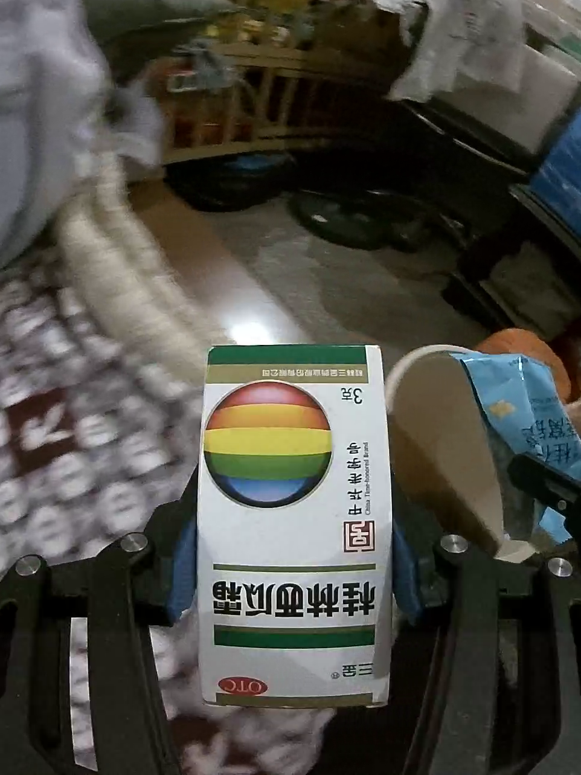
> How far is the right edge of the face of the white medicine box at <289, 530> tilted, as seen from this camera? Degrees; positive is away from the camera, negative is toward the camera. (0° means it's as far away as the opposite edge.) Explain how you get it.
Normal (right, down, forward): (-0.01, -0.31, -0.95)
Result: 0
